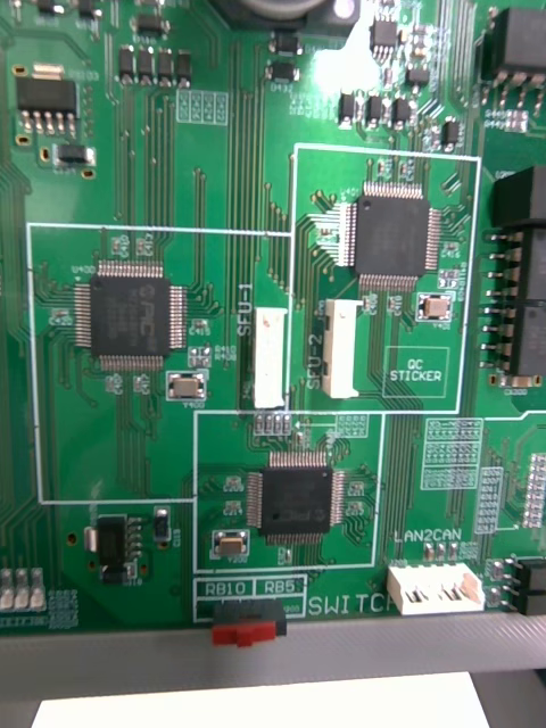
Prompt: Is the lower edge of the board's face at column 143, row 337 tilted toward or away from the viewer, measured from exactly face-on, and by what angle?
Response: Away from the viewer by 5 degrees.

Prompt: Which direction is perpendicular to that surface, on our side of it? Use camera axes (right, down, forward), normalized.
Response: [0.12, 0.14, -0.98]

